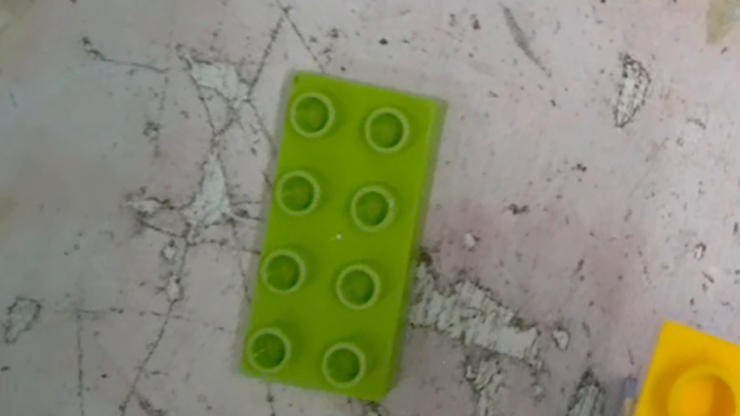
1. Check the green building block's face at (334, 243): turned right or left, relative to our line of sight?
left
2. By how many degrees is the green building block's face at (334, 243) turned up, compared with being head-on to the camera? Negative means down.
-8
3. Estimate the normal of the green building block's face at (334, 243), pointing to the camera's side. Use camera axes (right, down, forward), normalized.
(-0.32, 0.09, -0.94)
